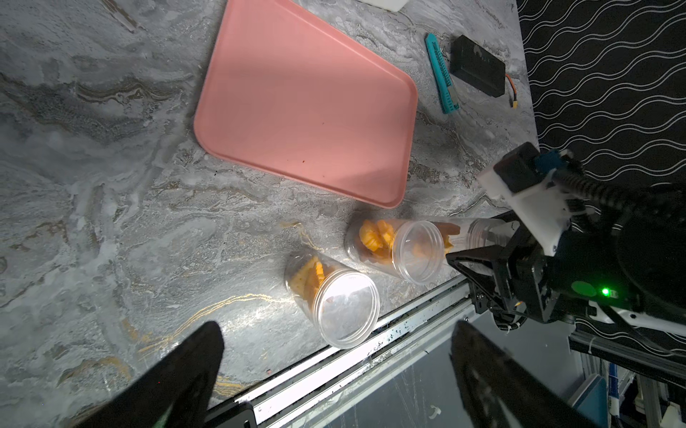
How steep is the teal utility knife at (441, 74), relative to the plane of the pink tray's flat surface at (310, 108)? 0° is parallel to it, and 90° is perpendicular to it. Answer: 3°
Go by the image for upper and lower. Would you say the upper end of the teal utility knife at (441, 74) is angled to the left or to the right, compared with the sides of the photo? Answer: Left
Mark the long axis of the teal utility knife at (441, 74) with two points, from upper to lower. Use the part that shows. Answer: (428, 33) and (453, 111)
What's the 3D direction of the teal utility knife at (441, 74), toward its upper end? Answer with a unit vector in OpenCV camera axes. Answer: [-0.34, -0.94, -0.10]
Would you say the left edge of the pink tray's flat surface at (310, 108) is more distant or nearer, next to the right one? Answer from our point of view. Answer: Nearer
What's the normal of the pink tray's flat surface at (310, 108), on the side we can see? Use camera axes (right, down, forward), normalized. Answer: [0.47, -0.02, -0.88]
